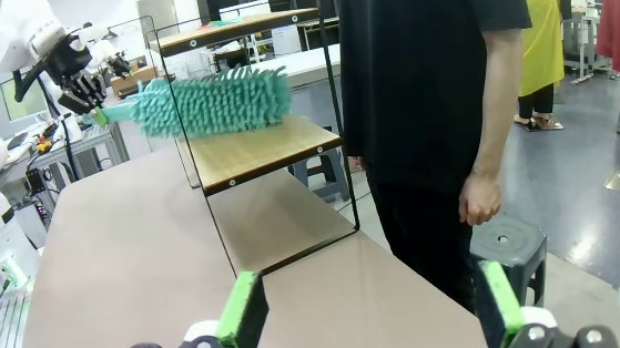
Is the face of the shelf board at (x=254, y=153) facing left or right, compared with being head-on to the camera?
Left.
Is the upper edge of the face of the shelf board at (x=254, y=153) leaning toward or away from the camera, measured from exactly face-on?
Away from the camera.
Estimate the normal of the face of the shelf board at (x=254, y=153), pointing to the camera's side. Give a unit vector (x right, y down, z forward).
[-0.20, -0.88, -0.43]
